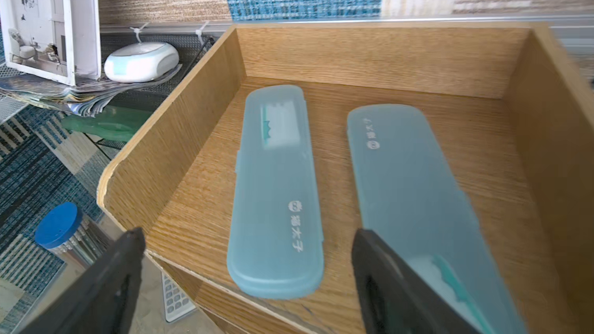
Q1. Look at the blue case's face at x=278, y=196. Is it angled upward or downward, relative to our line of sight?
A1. Up

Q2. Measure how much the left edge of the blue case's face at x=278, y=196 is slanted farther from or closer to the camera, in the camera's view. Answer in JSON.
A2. {"direction": "farther", "degrees": 8}

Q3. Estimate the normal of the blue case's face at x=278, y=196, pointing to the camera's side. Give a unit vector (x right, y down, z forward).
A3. x=-0.08, y=-0.60, z=-0.80

